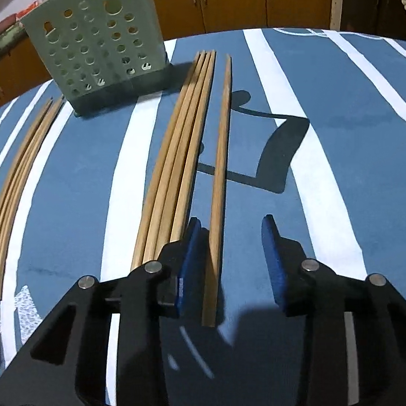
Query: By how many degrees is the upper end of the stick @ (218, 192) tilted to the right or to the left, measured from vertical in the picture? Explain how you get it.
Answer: Ends: upper (230, 56); lower (209, 326)
Result: right by 4°
